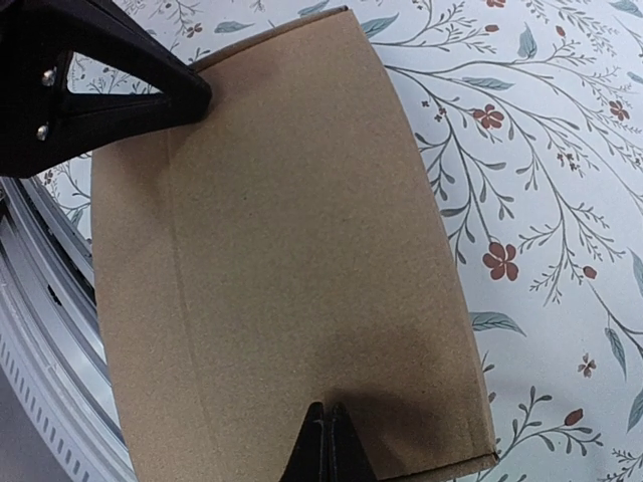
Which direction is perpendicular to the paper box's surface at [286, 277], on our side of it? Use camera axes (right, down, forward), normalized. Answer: x=-0.24, y=-0.18, z=-0.95
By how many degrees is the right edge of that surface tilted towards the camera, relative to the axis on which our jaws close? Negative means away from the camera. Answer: 13
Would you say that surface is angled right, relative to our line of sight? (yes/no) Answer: No
